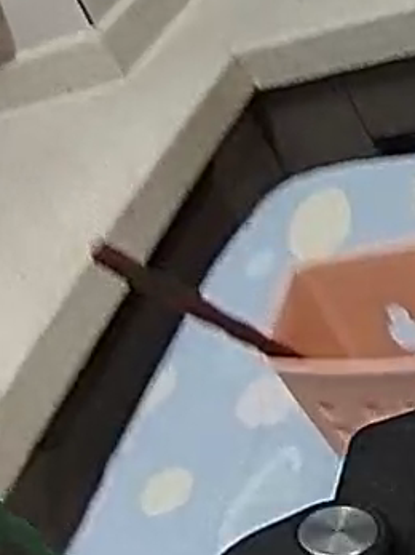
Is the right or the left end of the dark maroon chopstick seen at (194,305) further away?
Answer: The right end
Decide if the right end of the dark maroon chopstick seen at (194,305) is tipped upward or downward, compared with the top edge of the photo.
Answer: Down
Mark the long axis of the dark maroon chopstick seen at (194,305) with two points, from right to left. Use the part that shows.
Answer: (299,361) and (91,246)
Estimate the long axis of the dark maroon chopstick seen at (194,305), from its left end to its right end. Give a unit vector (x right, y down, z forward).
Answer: [0.79, 0.44, 0.42]
